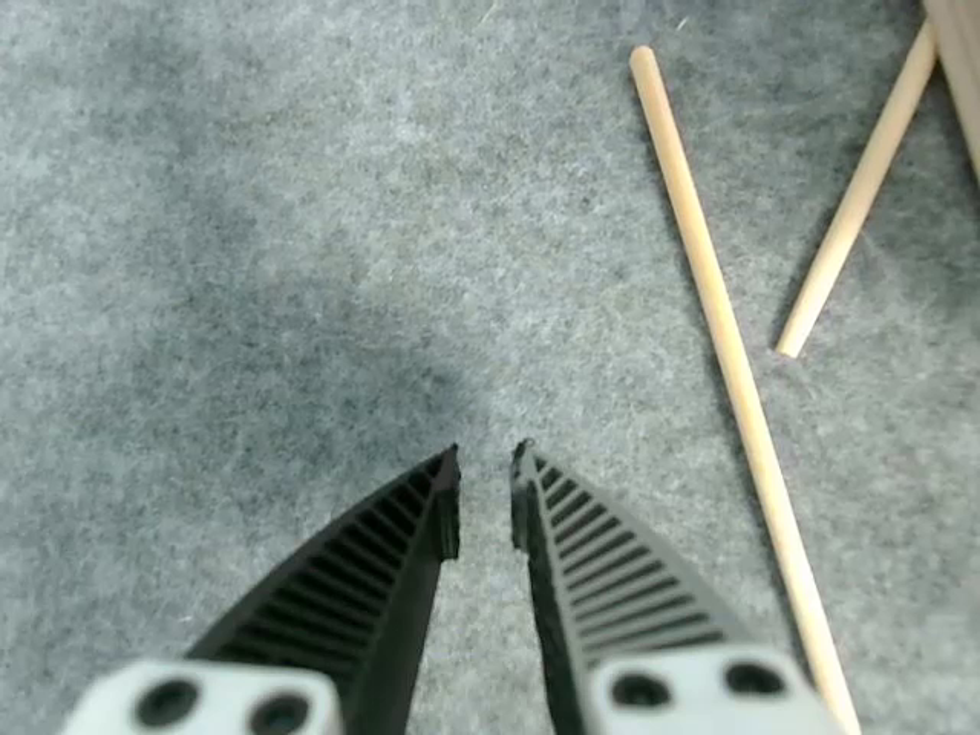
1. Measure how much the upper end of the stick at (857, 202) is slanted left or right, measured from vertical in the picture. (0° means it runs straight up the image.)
Right by 25°
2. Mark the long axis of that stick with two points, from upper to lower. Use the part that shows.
(937, 24) and (785, 355)
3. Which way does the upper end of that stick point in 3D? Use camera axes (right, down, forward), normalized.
(0.42, -0.91, -0.01)
